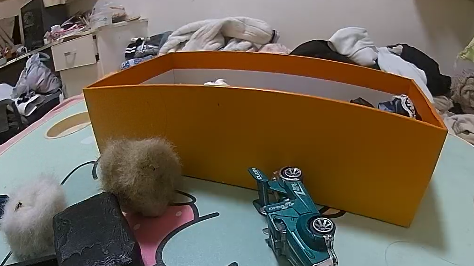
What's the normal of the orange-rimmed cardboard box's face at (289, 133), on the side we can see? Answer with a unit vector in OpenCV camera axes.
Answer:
[-0.37, 0.44, -0.82]
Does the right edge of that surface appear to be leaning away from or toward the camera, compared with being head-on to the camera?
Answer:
Toward
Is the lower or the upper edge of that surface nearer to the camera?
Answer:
Upper
